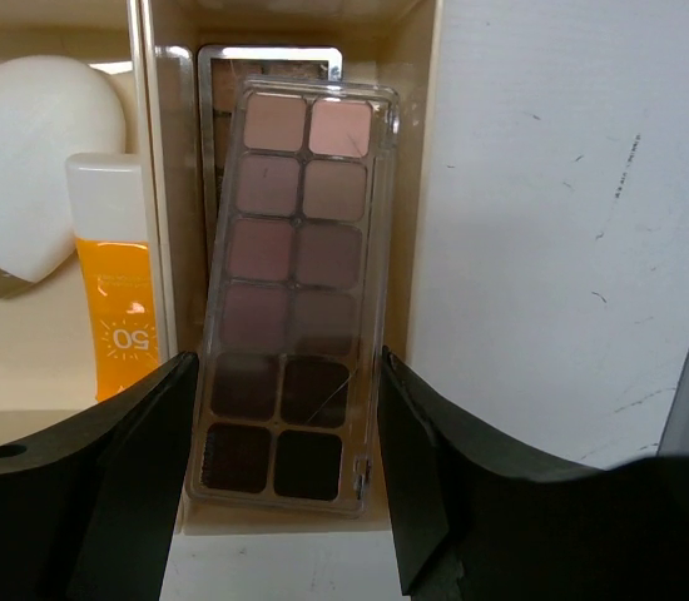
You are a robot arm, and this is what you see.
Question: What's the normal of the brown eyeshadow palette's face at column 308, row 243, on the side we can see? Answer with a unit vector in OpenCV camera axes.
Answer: (0.04, -0.06, -1.00)

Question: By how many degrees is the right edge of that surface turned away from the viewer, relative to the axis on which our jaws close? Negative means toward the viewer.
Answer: -2

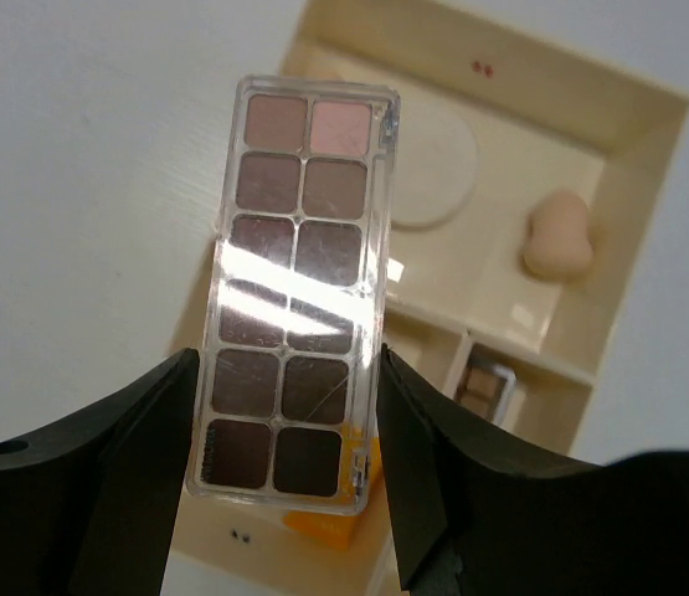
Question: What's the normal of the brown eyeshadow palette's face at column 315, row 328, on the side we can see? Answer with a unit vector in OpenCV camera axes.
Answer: (0.08, -0.16, -0.98)

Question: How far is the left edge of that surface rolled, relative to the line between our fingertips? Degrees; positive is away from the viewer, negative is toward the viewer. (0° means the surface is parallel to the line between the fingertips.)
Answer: 0

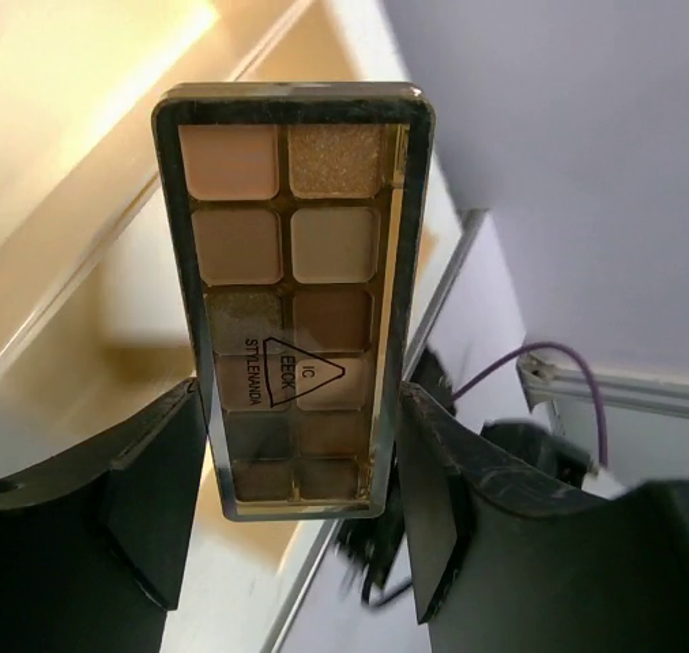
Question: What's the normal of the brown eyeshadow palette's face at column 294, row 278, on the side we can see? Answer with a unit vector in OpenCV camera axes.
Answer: (0.04, 0.57, -0.82)

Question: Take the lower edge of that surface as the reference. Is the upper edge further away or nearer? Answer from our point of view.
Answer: nearer

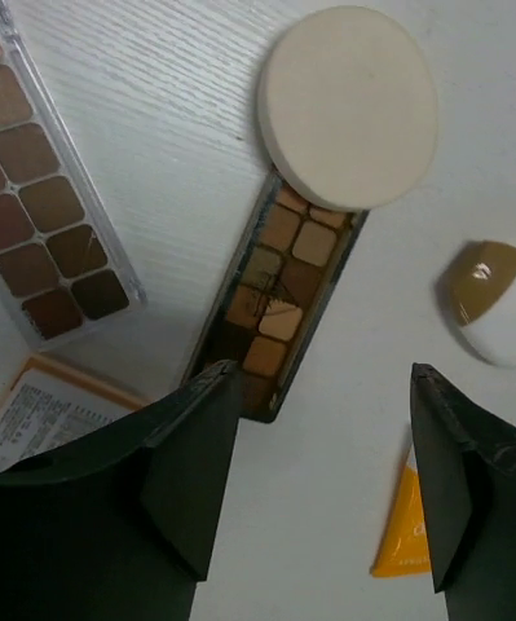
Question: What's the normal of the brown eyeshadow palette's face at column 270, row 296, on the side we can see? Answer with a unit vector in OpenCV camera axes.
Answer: (0.24, 0.28, -0.93)

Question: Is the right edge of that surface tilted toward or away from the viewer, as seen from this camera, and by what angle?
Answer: 16 degrees away

